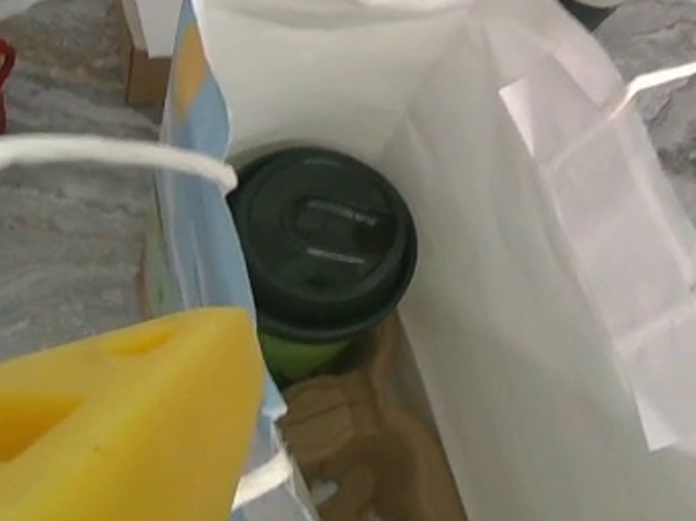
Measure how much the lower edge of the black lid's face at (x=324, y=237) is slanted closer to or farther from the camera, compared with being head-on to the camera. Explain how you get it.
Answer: Normal (right, down, forward): (0.27, -0.45, -0.85)
Result: 29 deg closer to the camera
